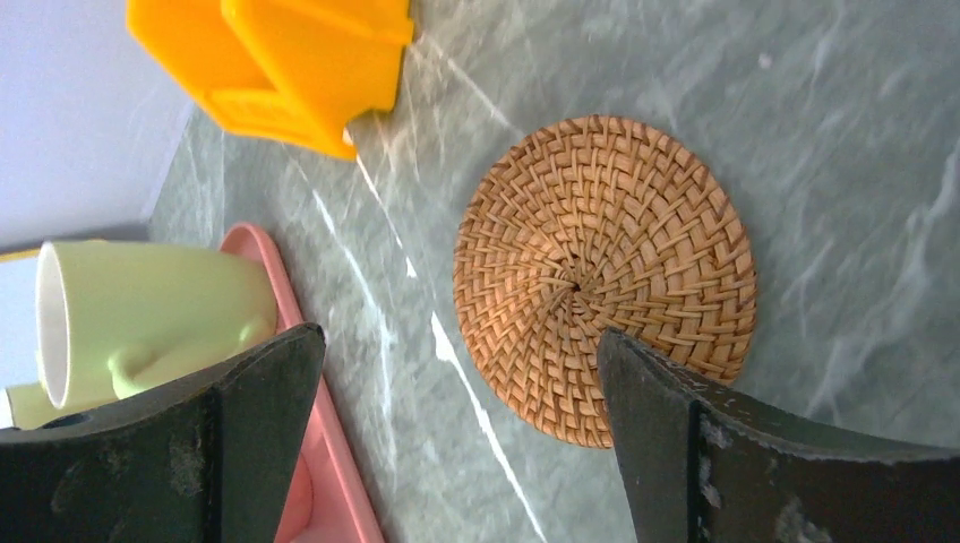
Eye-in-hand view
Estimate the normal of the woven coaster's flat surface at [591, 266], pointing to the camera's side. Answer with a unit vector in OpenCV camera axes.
[-0.55, 0.03, -0.84]
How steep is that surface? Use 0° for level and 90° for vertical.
7°.
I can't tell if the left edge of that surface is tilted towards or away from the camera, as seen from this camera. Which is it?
Away from the camera.
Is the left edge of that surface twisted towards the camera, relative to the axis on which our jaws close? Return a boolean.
False
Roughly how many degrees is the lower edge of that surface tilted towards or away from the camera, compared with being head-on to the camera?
Away from the camera by 2°.
